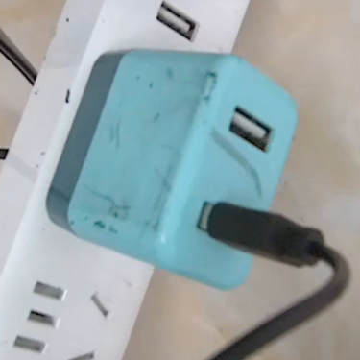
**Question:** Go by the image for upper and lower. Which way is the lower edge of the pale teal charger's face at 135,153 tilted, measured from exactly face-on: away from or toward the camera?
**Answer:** toward

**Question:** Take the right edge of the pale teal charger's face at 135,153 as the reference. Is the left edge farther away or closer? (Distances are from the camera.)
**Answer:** farther away

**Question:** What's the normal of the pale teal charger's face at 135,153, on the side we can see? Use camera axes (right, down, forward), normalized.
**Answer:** x=-0.65, y=-0.33, z=-0.69

